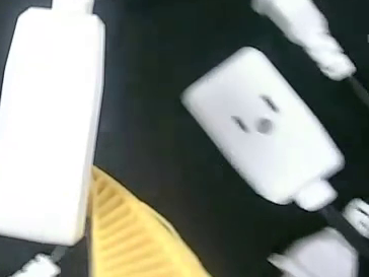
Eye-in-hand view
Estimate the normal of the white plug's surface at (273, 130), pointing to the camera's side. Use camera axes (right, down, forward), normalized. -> (0.11, -0.04, -0.99)
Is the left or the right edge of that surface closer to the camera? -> left
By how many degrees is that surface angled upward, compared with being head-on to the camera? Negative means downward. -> 4
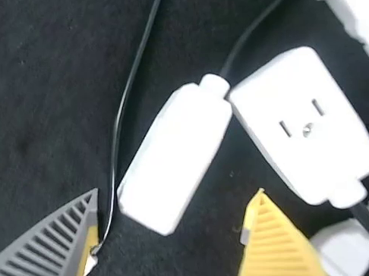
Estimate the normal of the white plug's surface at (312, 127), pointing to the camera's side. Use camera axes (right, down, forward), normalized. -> (0.08, 0.11, -0.99)
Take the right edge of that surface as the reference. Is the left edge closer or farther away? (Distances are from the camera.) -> closer
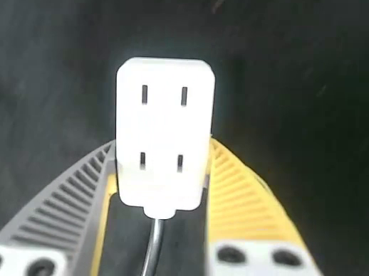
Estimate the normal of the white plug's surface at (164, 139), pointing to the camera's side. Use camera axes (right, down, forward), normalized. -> (0.03, 0.44, -0.90)
